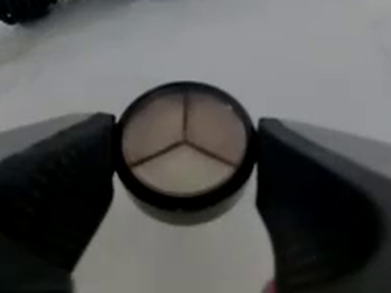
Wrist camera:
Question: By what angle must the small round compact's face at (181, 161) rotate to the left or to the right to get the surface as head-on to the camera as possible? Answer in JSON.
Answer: {"turn": "right", "degrees": 3}

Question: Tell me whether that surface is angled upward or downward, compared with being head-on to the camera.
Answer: Up.

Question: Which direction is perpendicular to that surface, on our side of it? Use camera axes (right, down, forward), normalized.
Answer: [-0.02, -0.34, -0.94]

